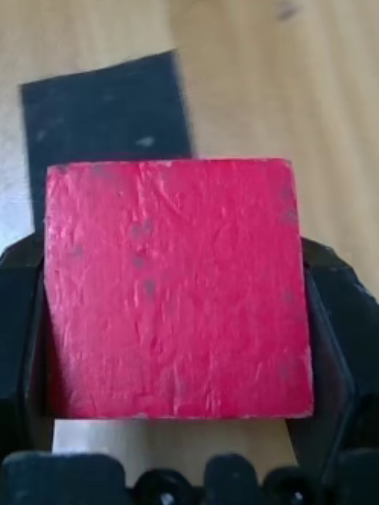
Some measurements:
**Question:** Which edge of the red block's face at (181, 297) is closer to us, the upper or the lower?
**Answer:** Lower.

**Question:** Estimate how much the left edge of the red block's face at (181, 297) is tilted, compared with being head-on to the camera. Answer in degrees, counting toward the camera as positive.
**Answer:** 5

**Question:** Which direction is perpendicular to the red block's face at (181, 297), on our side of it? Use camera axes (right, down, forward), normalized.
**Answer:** x=0.09, y=-0.21, z=-0.97

